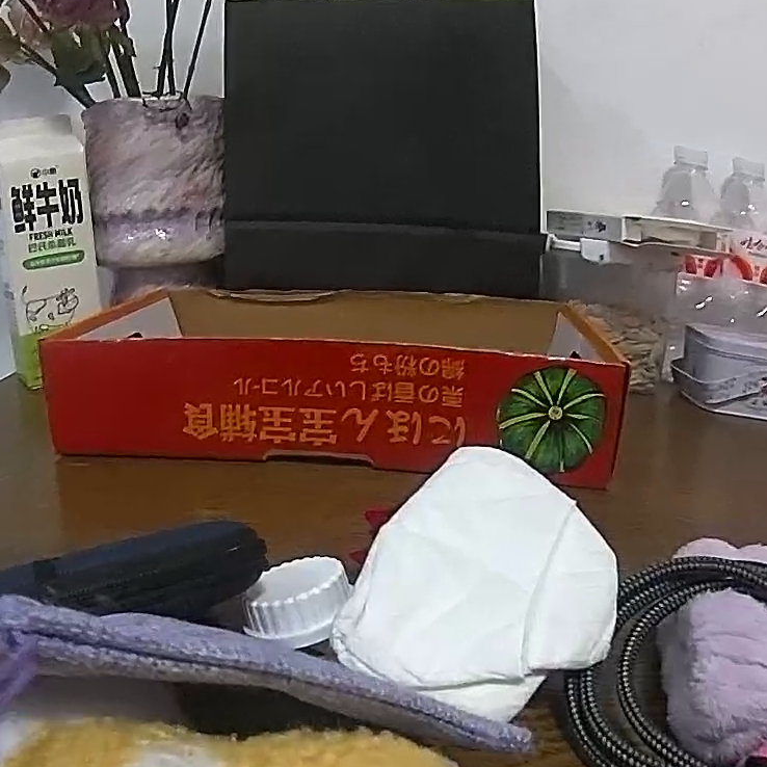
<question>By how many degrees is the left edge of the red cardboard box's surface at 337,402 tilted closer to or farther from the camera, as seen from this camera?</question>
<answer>7° farther</answer>
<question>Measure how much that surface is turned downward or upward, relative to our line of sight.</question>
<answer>18° down</answer>
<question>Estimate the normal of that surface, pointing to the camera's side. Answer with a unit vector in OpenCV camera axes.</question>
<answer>(-0.07, 0.28, -0.96)</answer>
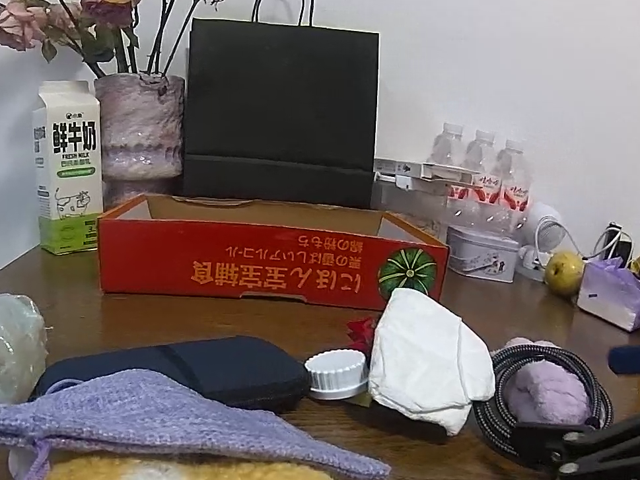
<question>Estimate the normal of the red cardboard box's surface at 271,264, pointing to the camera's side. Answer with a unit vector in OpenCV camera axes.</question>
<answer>(0.15, 0.22, -0.96)</answer>
